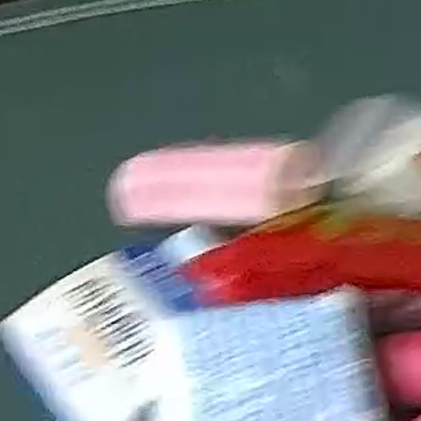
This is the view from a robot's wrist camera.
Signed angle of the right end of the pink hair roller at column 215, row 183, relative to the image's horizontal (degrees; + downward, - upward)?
-6
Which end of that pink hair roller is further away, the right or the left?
Left.
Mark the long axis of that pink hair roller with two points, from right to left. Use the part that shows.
column 324, row 173 and column 108, row 197
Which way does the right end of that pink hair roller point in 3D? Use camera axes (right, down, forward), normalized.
x=0.76, y=-0.05, z=-0.65
